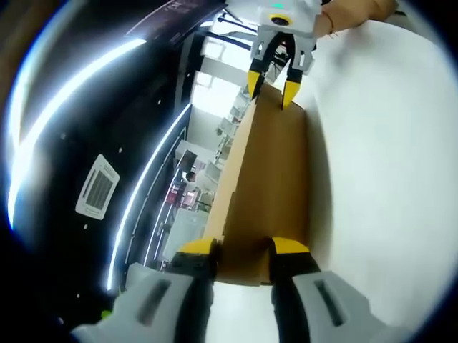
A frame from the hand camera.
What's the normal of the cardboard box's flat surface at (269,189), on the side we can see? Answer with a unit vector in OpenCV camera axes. [0.38, -0.38, -0.84]
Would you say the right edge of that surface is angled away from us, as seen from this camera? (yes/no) Yes
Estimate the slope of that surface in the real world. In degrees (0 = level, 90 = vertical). 85 degrees
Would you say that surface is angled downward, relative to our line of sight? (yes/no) No
